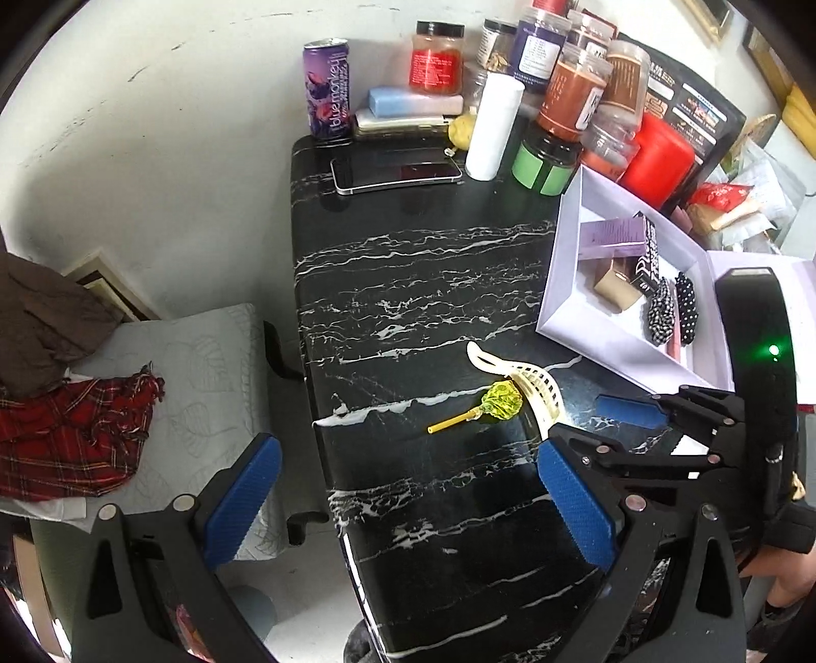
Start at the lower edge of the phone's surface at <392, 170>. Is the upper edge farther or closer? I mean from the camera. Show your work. Normal (right, down, forward): x=0.07, y=-0.45, z=-0.89
Result: Farther.
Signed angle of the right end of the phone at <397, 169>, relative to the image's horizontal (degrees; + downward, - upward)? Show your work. Ends: right <462, 165>; left <332, 178>
Result: -6
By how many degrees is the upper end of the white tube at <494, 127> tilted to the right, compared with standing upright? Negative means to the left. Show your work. Ends: upper <509, 75>; lower <478, 180>
Axis, lower to upper (right, down, forward): x=0.07, y=-0.43, z=-0.90
Up: x=0.07, y=-0.44, z=-0.90
Result: 0
